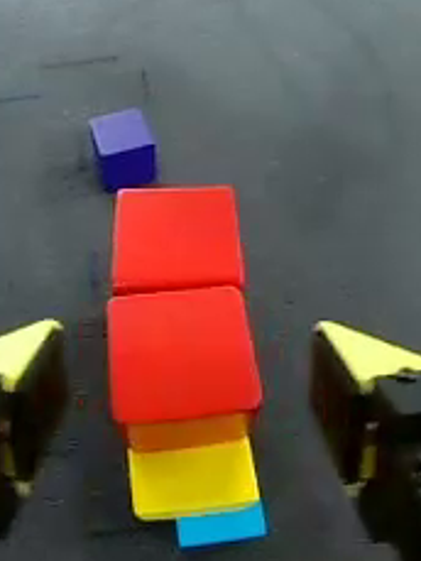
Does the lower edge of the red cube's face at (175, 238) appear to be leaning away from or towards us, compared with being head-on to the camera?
towards
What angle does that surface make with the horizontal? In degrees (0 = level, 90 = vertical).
0 degrees
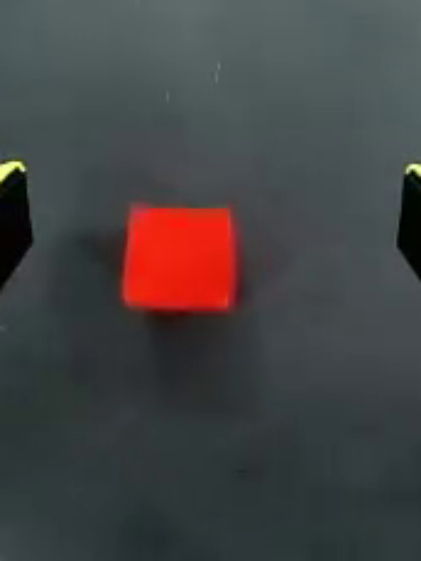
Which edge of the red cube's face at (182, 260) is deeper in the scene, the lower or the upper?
upper
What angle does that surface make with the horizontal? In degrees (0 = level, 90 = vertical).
1 degree
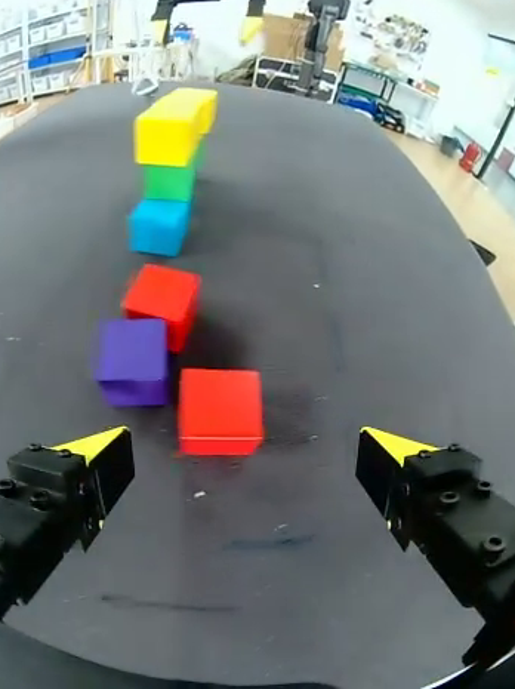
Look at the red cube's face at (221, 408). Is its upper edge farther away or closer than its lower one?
farther away
